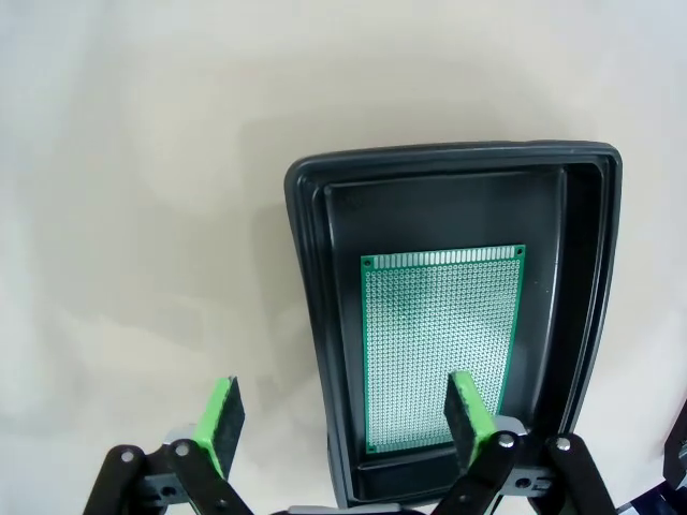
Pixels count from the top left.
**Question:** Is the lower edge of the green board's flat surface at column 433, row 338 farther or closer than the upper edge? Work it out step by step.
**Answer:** Normal (right, down, forward): [0.09, 0.32, -0.94]
Result: farther

